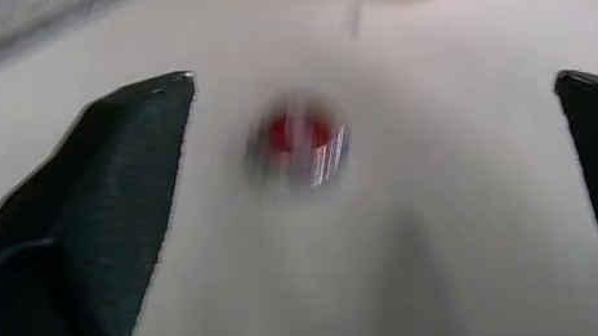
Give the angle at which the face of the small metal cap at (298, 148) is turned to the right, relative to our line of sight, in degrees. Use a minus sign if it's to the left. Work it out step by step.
Normal (right, down, forward): (0.07, -0.49, -0.87)
Result: 5

